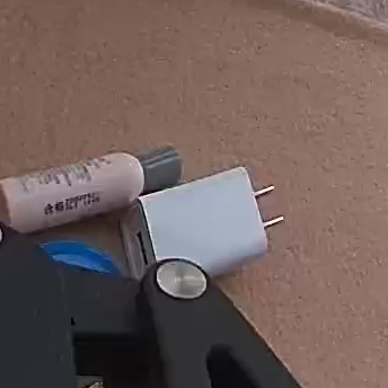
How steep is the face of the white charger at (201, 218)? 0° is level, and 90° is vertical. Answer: 1 degree
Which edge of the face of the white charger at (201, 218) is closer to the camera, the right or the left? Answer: Left
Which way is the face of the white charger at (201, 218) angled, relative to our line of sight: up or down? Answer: Up
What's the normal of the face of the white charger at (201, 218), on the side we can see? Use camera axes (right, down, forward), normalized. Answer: (0.43, -0.33, -0.84)
